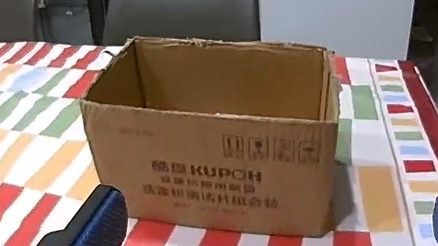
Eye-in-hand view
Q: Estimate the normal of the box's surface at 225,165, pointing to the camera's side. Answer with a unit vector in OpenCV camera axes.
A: [-0.20, 0.59, -0.78]
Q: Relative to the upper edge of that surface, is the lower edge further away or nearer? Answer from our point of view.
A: Further away
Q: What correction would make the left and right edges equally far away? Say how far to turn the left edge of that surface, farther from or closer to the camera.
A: Turn it 14 deg closer to the camera
